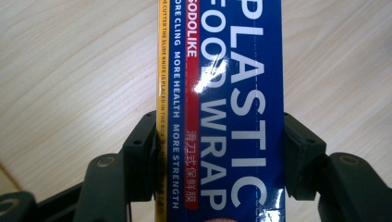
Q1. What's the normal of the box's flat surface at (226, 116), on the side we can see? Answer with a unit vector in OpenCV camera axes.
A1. (0.05, -0.09, -0.99)

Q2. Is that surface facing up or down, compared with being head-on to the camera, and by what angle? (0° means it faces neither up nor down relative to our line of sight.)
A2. up by 4°

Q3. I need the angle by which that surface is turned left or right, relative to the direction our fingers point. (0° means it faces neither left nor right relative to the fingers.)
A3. right by 3°

